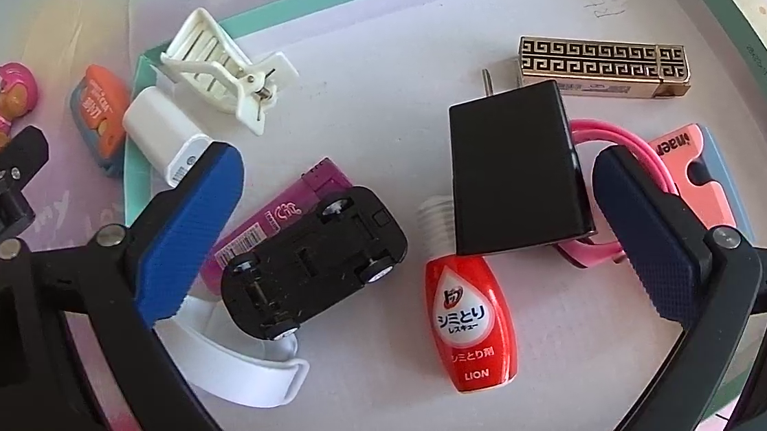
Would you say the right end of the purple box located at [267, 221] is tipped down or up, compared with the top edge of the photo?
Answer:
Up.
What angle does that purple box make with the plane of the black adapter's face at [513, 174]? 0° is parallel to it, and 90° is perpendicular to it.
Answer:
13 deg.
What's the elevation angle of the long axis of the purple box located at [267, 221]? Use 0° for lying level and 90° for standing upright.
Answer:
2 deg.
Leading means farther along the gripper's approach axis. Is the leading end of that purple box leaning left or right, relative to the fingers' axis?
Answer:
Right.
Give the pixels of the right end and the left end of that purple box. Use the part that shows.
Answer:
[337, 165] and [196, 275]
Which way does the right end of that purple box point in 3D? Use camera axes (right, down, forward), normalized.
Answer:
[0.75, -0.66, -0.04]
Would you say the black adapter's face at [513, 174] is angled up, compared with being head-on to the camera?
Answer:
Yes.
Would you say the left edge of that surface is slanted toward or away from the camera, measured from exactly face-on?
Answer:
Away from the camera.
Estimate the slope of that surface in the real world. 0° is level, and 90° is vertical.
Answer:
16 deg.
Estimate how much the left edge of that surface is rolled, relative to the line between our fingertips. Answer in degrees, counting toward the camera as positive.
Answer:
-22
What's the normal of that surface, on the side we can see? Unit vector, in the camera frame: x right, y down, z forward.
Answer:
[-0.44, -0.11, -0.89]
